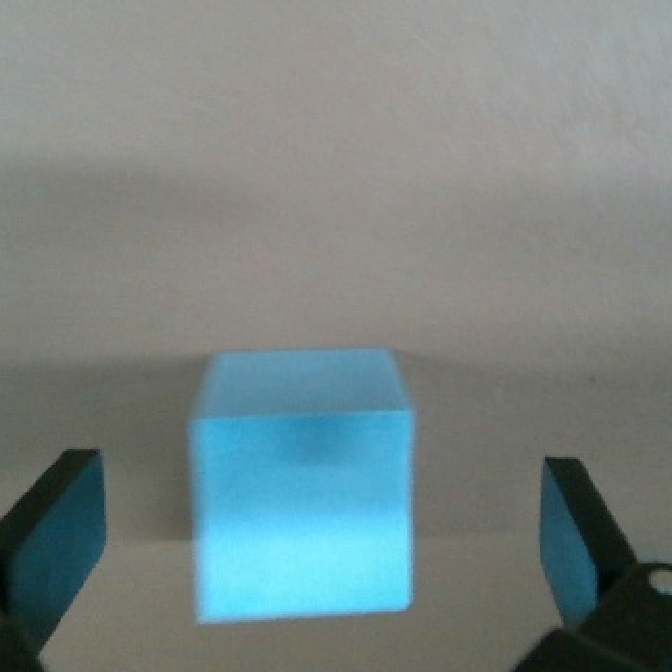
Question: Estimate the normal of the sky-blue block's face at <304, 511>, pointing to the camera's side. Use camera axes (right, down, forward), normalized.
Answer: x=0.03, y=0.24, z=-0.97

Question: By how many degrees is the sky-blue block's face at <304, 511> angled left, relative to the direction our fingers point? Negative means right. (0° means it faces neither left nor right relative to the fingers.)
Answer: -5

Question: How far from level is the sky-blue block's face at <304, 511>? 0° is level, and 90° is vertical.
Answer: 2°.

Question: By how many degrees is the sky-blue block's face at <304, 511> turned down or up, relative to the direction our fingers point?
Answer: 0°.

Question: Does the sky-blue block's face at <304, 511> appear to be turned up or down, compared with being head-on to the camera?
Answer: Down.

